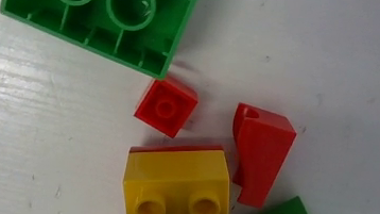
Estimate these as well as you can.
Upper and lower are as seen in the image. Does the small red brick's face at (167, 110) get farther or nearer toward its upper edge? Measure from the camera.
Nearer.
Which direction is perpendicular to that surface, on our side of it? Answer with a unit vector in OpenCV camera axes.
[0.06, 0.22, -0.97]
